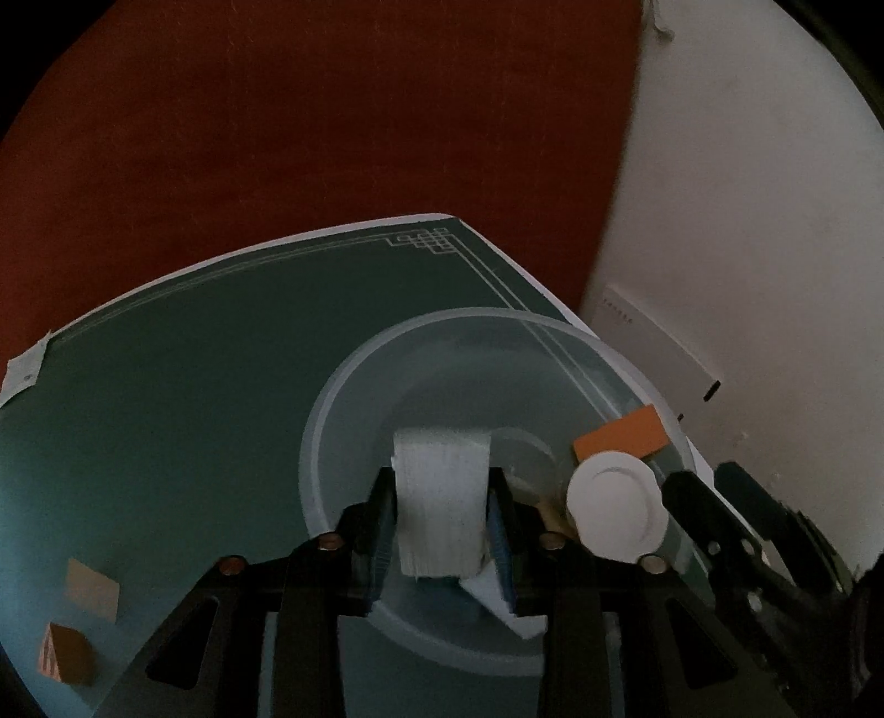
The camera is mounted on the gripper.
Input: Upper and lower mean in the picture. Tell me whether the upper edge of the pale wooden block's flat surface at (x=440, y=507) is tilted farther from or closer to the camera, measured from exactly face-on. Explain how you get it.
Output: Normal (right, down, forward): (0.00, 0.11, -0.99)
Result: closer to the camera
